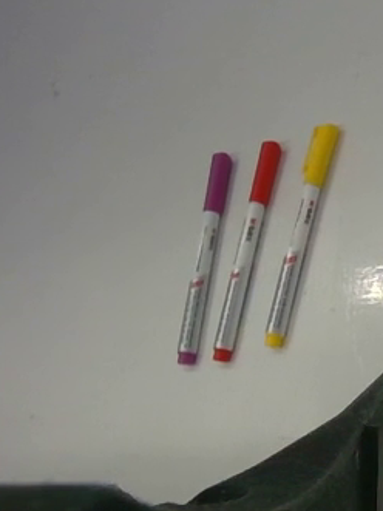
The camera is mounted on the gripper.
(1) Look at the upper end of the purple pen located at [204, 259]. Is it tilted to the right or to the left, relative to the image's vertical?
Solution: To the right
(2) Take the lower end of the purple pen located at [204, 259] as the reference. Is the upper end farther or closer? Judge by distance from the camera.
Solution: Farther
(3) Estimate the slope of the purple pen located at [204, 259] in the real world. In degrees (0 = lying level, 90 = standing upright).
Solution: 0 degrees
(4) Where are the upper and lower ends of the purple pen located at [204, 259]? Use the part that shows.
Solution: [225, 153] and [184, 364]
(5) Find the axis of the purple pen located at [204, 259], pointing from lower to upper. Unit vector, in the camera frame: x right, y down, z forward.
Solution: (0.19, -0.95, 0.25)
